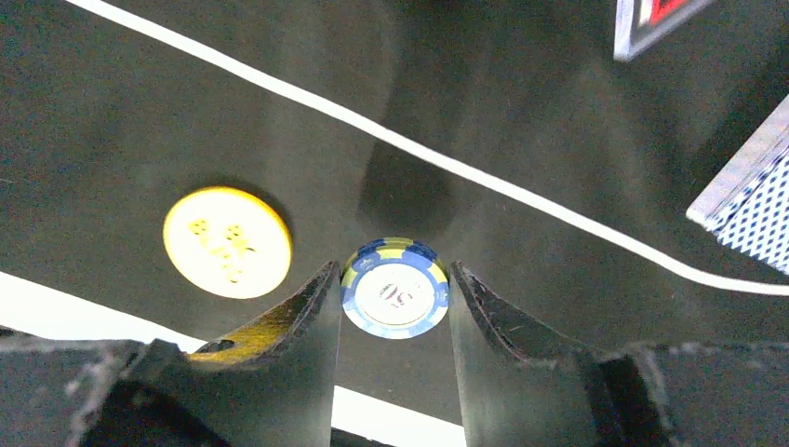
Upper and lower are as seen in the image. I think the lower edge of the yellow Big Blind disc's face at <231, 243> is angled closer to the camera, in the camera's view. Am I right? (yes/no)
No
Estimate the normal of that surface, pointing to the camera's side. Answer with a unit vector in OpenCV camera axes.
x=-0.02, y=0.43, z=-0.90
